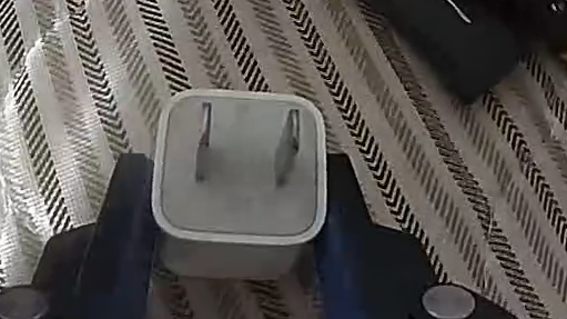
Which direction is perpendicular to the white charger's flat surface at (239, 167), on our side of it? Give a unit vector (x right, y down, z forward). (0.01, -0.28, -0.96)
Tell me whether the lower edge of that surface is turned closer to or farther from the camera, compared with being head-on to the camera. closer to the camera
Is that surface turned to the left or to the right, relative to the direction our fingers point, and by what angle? 6 degrees to the left
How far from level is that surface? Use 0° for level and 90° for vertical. 9 degrees
